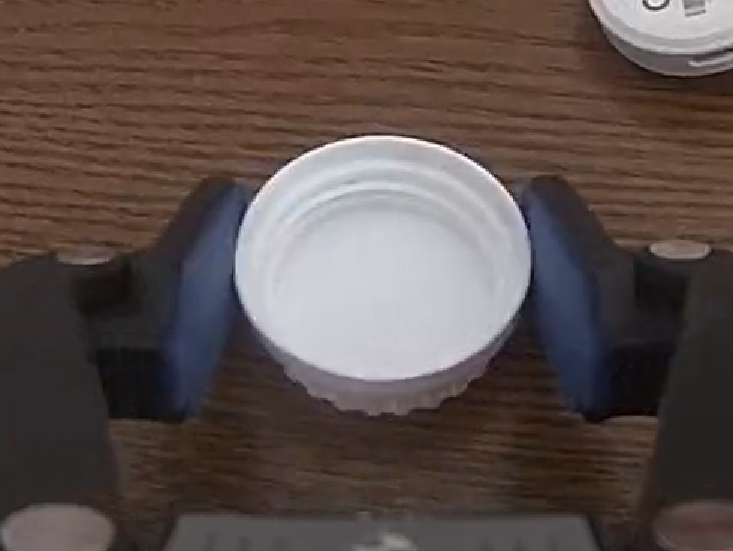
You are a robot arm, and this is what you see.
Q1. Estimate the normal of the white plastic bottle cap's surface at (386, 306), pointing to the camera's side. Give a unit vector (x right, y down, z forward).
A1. (-0.12, -0.42, -0.90)

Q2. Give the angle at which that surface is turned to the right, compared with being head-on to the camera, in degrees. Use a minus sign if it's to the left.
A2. -7

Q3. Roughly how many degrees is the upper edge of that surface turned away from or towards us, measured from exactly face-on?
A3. 24 degrees away

